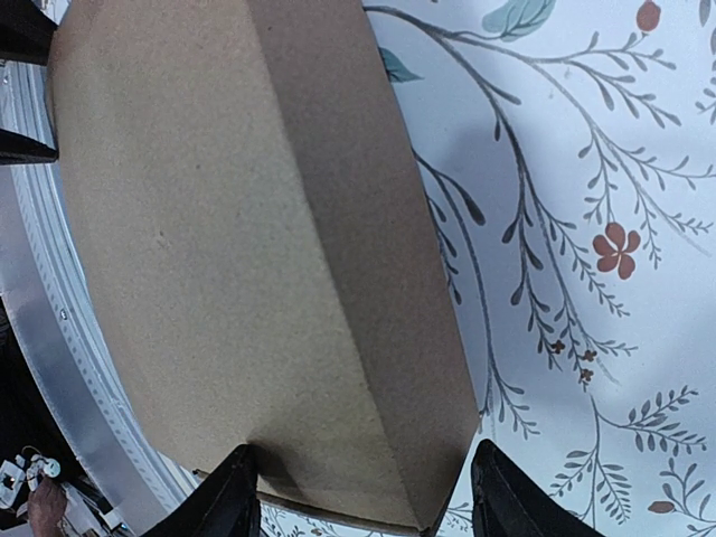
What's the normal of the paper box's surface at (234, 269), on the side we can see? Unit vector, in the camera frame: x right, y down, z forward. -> x=-0.47, y=0.30, z=-0.83
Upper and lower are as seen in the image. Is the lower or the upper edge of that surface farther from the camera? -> lower
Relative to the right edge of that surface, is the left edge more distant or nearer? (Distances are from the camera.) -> more distant
